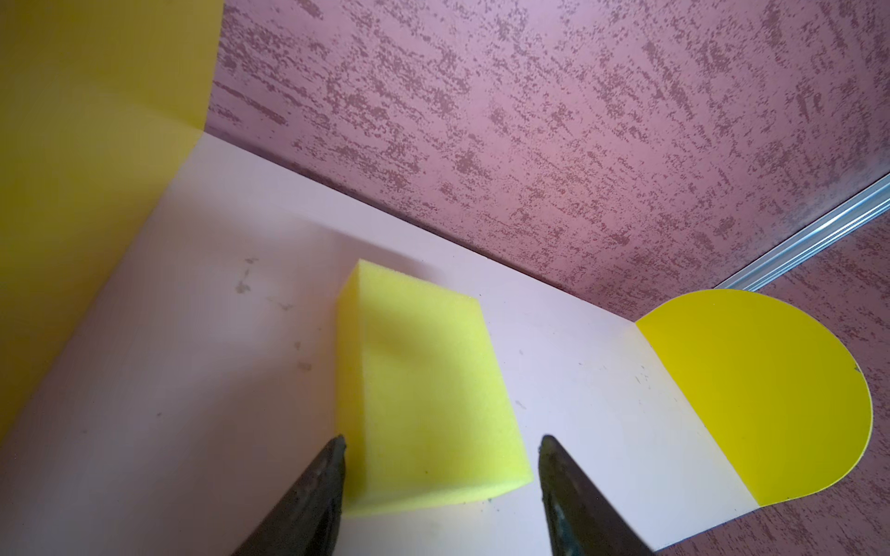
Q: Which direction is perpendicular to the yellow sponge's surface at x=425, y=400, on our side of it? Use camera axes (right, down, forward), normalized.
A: x=0.56, y=-0.61, z=-0.56
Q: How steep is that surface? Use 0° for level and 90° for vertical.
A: 2°.
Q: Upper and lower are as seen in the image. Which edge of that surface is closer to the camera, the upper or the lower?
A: The lower edge.
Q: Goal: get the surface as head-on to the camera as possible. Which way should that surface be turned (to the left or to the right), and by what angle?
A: Turn it 34° to the left.
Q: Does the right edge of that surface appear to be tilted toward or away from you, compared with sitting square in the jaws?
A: Away from me.
